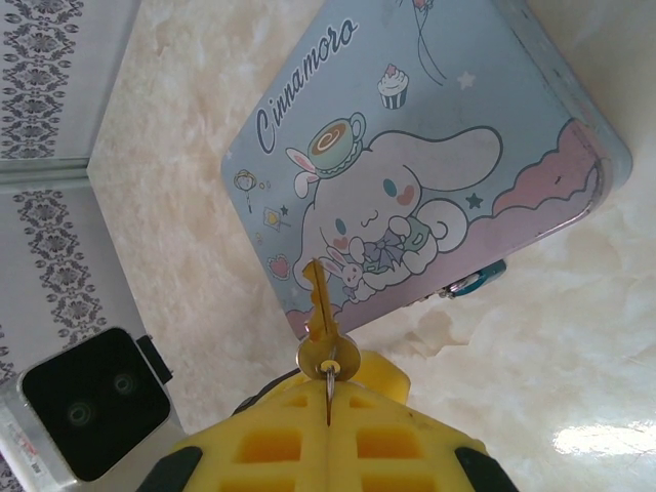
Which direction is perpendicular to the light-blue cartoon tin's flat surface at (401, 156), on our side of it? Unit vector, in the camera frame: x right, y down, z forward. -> (-0.69, 0.21, -0.70)
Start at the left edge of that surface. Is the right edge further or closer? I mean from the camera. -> closer
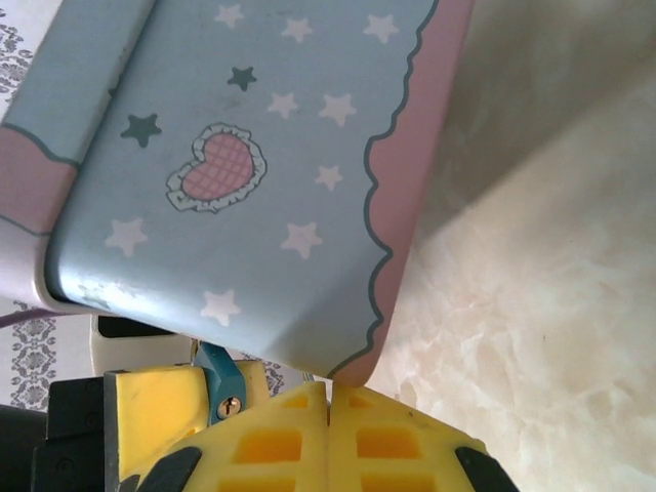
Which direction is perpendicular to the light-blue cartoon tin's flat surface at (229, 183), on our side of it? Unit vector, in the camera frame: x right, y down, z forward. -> (0.03, -0.14, -0.99)
